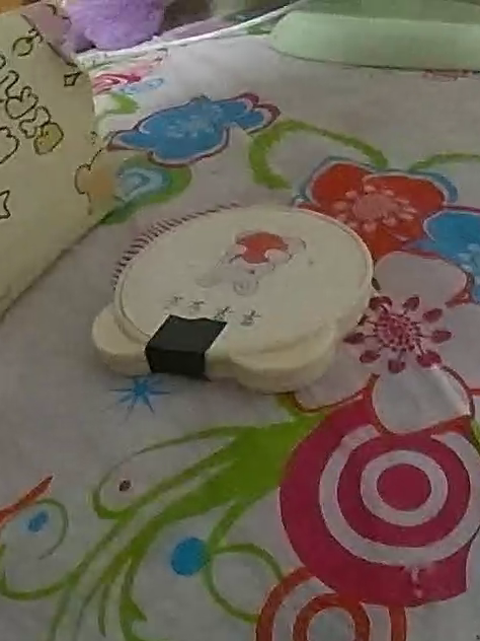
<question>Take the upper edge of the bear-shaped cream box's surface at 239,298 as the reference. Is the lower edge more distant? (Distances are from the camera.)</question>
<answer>no</answer>
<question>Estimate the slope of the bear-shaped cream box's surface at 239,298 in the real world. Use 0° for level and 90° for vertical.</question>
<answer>2°</answer>
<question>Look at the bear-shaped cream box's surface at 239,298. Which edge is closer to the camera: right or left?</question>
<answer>right</answer>
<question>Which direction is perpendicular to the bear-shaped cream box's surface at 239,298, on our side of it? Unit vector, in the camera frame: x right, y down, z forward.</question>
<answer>[-0.13, -0.74, -0.66]</answer>
